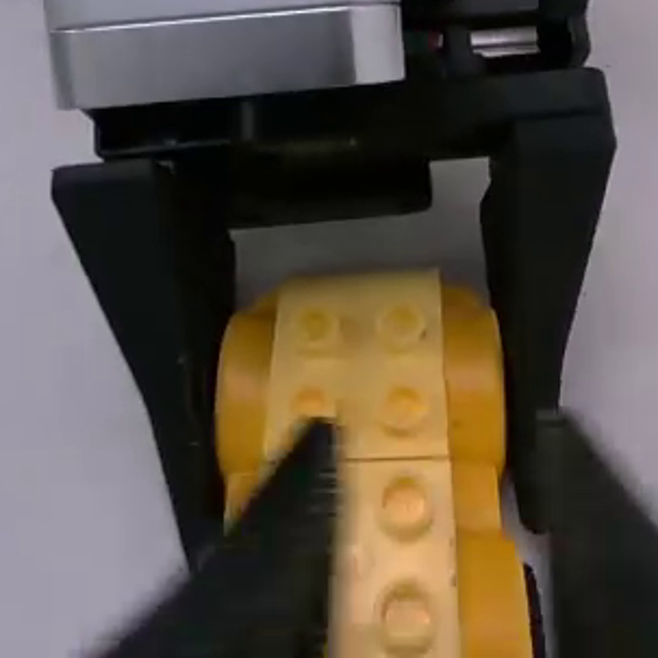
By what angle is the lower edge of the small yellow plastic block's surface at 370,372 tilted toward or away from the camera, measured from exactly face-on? Toward by 28°
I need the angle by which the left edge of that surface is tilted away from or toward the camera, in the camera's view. Away by 5°
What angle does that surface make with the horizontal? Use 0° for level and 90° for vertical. 2°
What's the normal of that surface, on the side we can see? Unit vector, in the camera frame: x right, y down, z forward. [-0.12, -0.51, -0.85]
